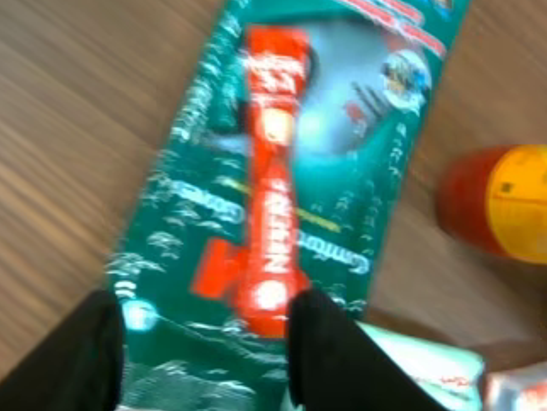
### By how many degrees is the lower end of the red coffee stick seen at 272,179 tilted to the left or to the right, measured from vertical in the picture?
1 degree to the left

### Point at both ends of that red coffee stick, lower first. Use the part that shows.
268,337 and 275,28

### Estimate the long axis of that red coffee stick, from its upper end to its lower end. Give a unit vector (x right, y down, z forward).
[-0.03, 1.00, 0.04]

